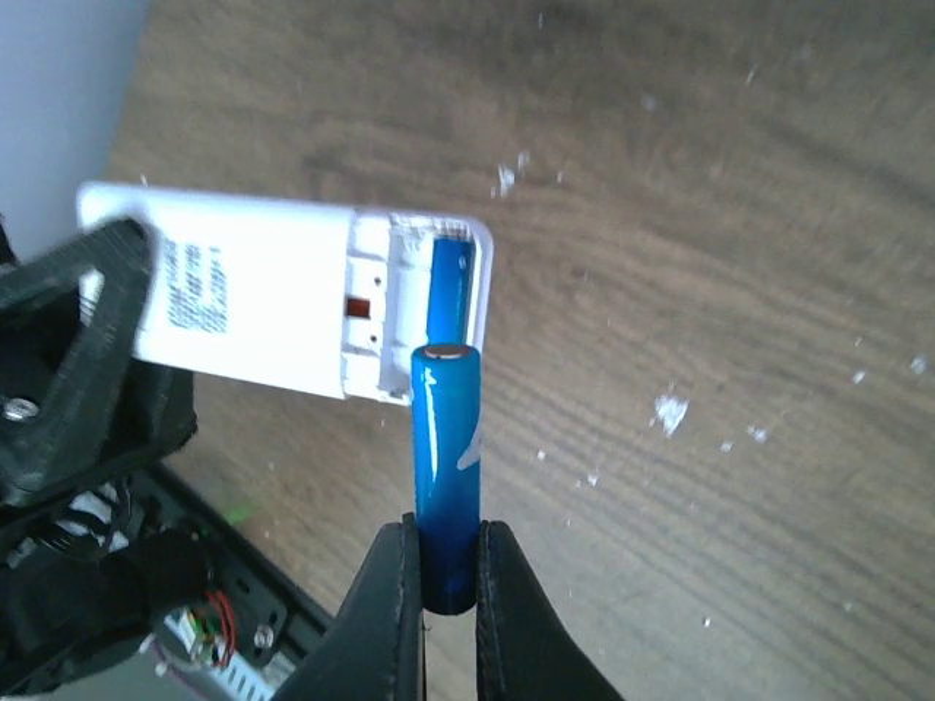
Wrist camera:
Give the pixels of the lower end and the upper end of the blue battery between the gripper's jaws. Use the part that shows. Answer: (452, 614) and (446, 345)
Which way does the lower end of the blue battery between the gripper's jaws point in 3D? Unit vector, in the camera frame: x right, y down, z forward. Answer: (0.01, 0.97, 0.24)
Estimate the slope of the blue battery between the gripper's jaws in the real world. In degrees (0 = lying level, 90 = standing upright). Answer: 9°.
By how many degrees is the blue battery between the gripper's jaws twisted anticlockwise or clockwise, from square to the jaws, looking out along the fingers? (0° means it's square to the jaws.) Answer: Anticlockwise by 1°.
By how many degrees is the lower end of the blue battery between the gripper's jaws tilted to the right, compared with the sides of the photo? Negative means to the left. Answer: 1
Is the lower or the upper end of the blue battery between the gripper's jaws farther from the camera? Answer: Lower.
